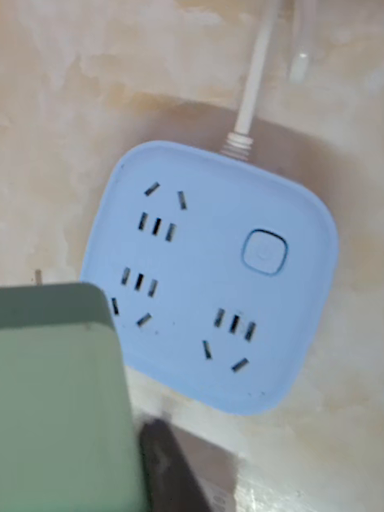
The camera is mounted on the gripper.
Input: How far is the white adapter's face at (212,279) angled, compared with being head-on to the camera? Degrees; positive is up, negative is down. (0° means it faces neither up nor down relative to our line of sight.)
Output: -11
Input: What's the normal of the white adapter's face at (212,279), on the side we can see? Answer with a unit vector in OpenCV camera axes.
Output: x=-0.10, y=0.15, z=-0.98
